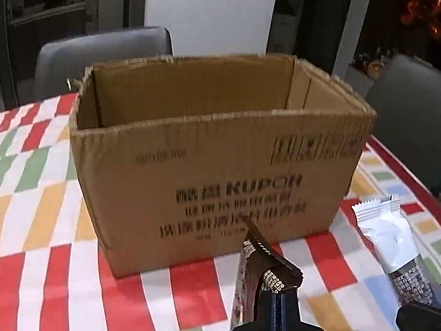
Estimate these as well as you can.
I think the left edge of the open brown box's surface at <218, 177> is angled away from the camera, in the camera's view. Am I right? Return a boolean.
false
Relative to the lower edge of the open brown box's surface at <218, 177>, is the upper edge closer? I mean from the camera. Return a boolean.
true
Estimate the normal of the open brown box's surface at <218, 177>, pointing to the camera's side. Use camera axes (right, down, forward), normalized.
x=0.26, y=0.59, z=-0.76
